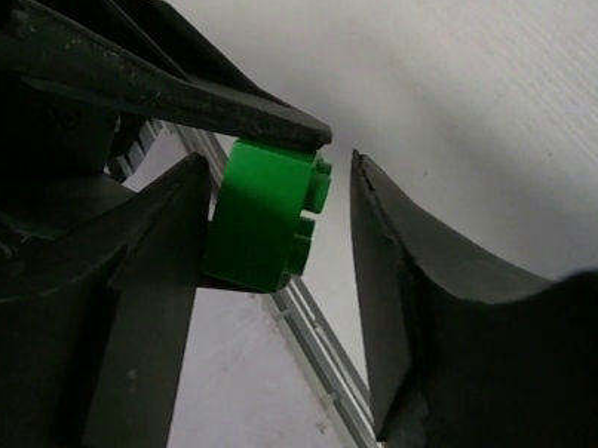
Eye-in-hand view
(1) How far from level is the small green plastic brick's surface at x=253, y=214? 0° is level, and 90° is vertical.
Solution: 42 degrees
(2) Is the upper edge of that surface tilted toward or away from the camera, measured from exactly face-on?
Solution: Toward
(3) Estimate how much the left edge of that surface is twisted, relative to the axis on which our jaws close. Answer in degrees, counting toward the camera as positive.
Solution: -2
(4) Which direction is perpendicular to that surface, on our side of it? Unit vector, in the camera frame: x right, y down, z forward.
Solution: [-0.04, 0.30, -0.95]
